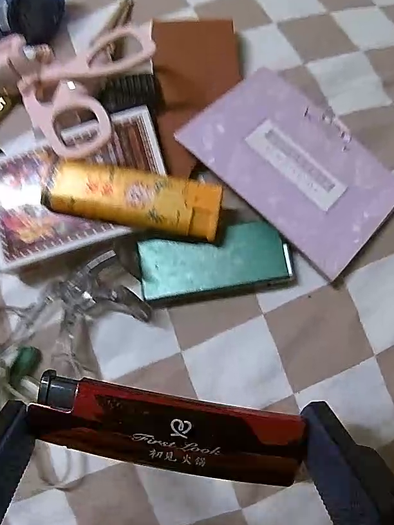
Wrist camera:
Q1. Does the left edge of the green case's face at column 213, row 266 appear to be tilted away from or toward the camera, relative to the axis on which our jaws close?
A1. Away from the camera.

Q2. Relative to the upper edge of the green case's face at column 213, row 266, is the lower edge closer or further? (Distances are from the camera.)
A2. Closer.

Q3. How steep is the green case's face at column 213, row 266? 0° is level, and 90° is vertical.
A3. 4°.

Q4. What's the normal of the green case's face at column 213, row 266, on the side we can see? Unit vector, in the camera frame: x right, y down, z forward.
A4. (-0.10, -0.18, -0.98)

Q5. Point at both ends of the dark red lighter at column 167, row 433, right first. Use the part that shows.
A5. column 307, row 457 and column 29, row 398

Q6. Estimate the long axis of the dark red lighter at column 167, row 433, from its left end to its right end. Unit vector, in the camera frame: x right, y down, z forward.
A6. (0.98, 0.18, -0.06)

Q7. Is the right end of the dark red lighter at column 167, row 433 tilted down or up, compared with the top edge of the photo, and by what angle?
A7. Down by 12°.

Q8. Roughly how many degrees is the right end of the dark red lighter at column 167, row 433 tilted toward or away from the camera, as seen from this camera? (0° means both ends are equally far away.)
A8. Toward the camera by 3°.

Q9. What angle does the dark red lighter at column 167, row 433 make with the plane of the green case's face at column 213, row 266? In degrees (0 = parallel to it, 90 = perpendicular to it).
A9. 4°.

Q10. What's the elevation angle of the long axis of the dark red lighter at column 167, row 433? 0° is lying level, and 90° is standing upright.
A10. 6°.

